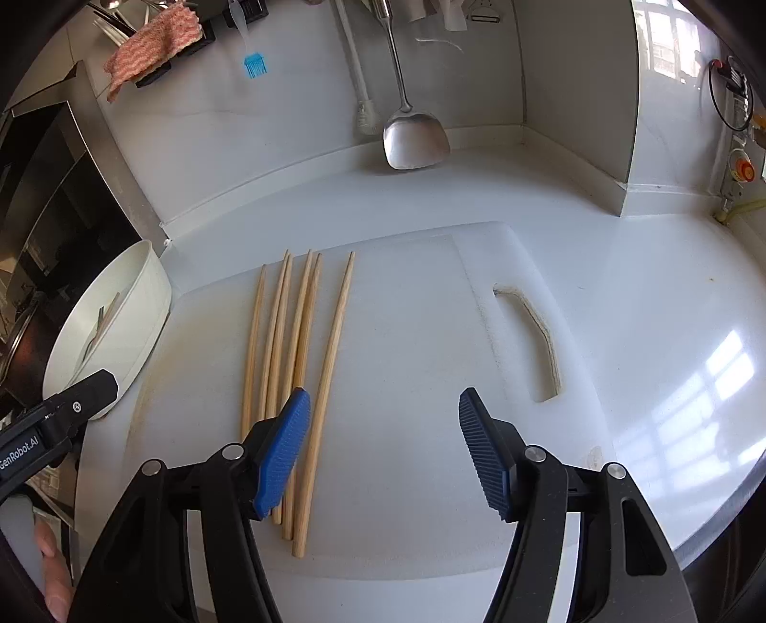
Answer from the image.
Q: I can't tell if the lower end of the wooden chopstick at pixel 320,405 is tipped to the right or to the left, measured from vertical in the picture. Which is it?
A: left
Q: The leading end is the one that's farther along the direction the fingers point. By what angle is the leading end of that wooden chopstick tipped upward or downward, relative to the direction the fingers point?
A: 37° up
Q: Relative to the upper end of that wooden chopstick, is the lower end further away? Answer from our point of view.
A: no
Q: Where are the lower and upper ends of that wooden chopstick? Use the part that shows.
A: 297,557 and 354,252
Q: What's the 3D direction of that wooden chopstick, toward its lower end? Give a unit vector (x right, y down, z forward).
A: (-0.08, 0.75, -0.65)
